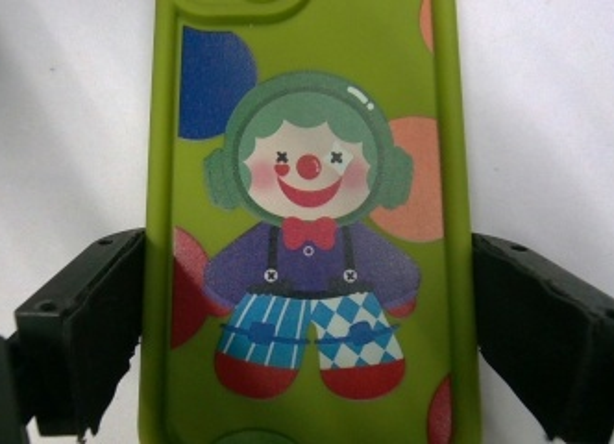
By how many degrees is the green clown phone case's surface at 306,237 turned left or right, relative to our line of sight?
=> 4° right
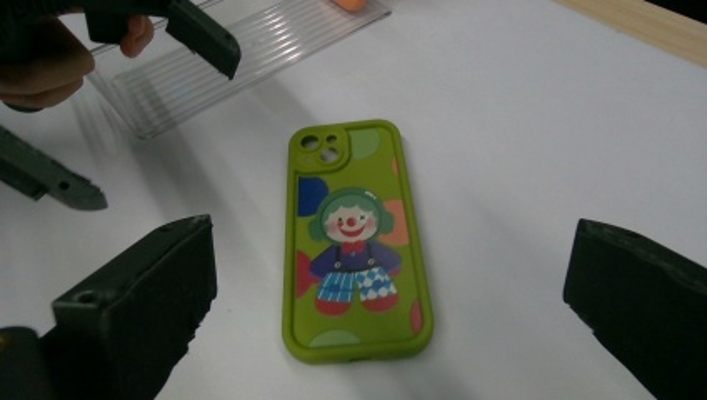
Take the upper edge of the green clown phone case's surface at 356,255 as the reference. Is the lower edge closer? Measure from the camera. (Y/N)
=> Y
